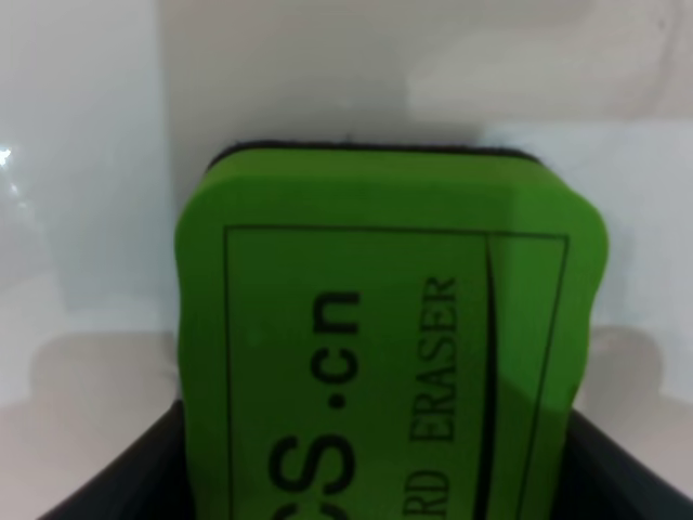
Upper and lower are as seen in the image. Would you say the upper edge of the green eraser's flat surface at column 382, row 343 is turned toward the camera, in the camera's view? Yes
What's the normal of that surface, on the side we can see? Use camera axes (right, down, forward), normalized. [0.04, 0.34, -0.94]
